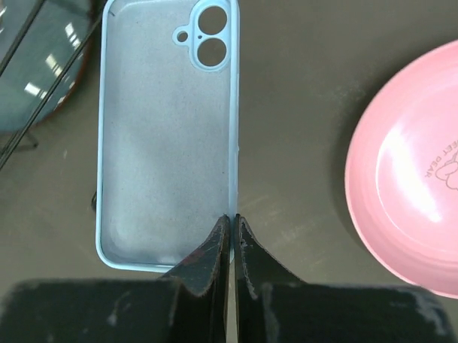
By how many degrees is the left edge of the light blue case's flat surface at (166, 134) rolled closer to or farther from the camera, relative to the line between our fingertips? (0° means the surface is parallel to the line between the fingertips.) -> farther by 8 degrees
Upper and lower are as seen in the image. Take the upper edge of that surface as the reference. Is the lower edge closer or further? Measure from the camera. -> closer
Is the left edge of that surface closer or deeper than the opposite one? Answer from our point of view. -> deeper
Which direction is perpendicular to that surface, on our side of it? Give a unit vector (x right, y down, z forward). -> [-0.16, -0.07, -0.98]
